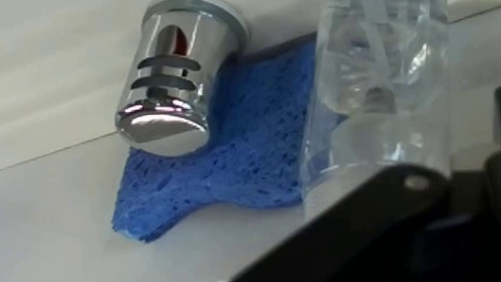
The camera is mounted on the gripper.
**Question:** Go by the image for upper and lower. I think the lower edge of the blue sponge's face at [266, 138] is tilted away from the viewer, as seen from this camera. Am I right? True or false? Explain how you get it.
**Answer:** Normal (right, down, forward): [-0.58, -0.48, -0.65]
Result: False.

